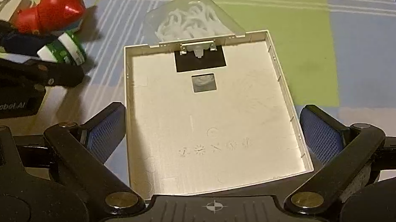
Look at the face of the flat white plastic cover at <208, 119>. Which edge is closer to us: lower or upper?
lower

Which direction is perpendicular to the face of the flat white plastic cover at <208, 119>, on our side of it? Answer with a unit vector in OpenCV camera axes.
x=-0.02, y=-0.40, z=-0.92

